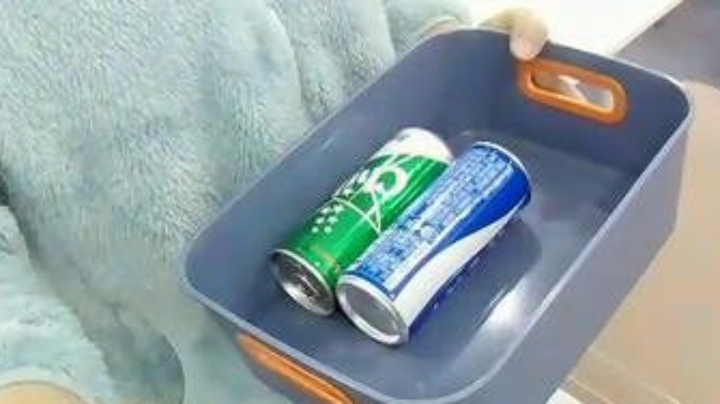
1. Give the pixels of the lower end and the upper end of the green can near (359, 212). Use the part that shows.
(285, 291) and (435, 134)
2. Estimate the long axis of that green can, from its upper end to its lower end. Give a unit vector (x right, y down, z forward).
(-0.61, 0.64, -0.46)
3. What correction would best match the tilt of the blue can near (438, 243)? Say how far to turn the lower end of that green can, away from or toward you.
0°.
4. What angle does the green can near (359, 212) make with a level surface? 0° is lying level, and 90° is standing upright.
4°.
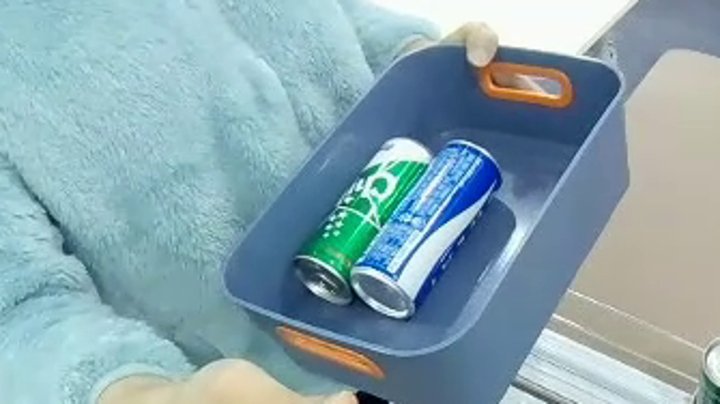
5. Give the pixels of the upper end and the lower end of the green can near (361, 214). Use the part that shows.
(416, 140) and (307, 289)
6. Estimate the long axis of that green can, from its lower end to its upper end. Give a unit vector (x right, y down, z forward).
(0.52, -0.73, 0.44)
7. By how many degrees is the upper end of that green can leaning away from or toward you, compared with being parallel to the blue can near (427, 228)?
0°.
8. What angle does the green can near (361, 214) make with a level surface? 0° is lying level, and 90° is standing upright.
3°.
